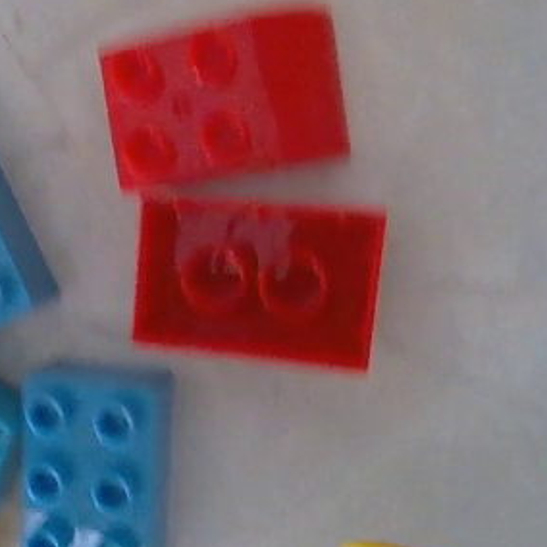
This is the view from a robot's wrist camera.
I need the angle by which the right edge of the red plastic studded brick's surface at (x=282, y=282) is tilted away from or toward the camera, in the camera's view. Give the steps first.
Normal (right, down, forward): [-0.10, 0.08, -0.99]
Result: 5° toward the camera
